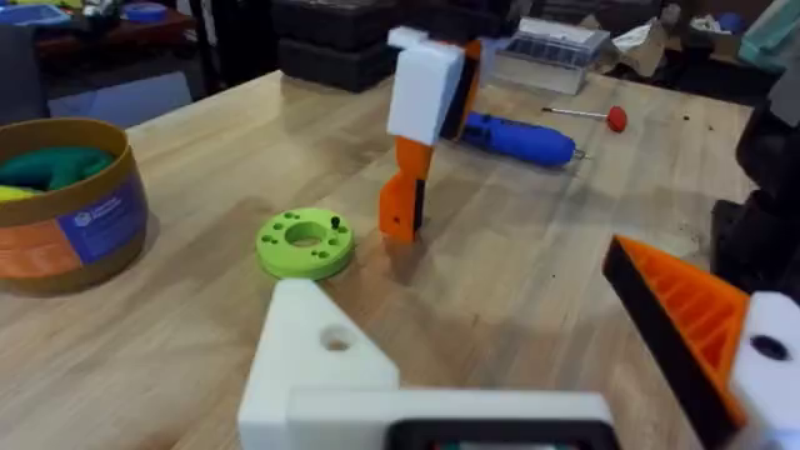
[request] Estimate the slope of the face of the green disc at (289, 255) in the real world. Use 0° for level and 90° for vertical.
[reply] 1 degree
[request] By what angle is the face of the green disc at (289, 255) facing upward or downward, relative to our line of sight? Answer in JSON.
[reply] {"direction": "up", "degrees": 48}
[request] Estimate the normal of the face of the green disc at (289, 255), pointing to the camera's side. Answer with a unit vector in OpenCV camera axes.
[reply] x=0.04, y=-0.78, z=-0.62
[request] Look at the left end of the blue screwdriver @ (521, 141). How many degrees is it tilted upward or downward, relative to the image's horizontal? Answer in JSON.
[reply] {"direction": "up", "degrees": 15}
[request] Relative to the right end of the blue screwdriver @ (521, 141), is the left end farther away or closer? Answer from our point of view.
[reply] Farther away
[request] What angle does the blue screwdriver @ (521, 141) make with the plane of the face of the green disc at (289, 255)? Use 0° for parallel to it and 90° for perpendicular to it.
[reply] 0 degrees
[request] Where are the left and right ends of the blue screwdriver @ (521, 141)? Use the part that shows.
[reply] (464, 125) and (581, 157)
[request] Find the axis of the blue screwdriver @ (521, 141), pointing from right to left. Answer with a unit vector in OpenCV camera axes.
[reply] x=-0.87, y=-0.33, z=0.37
